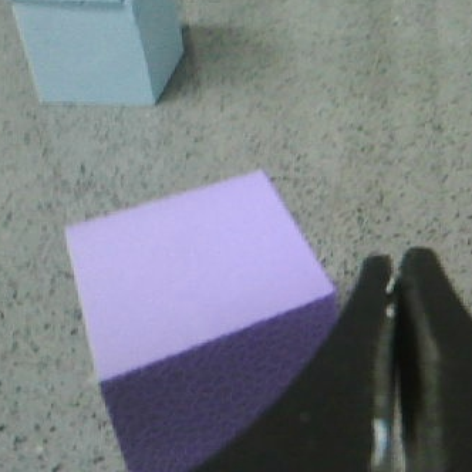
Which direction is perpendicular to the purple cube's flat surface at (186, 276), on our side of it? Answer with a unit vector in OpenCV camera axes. [-0.11, -0.73, -0.68]
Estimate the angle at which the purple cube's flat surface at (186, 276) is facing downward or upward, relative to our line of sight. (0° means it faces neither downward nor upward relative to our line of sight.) upward by 44°
